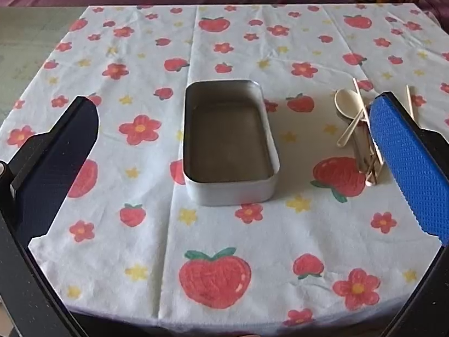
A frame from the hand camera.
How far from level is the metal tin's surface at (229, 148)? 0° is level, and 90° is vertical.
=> 1°
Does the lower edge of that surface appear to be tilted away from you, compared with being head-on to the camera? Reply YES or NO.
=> NO
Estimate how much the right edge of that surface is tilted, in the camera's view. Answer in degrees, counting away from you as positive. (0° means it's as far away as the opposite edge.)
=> 1
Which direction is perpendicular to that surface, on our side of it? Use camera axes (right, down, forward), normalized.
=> x=0.00, y=-0.61, z=-0.79
